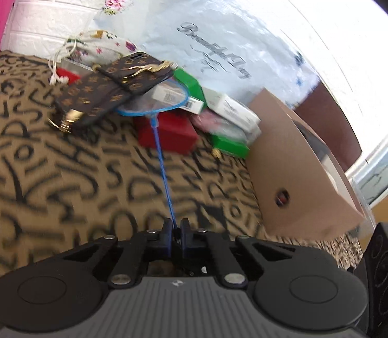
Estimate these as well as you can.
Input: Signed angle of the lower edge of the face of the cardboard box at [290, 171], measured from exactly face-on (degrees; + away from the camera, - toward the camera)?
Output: -20
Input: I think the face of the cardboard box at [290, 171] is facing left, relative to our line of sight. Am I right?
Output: Yes
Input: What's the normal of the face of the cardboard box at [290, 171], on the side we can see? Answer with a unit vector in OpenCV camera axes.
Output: [-0.86, -0.28, -0.43]
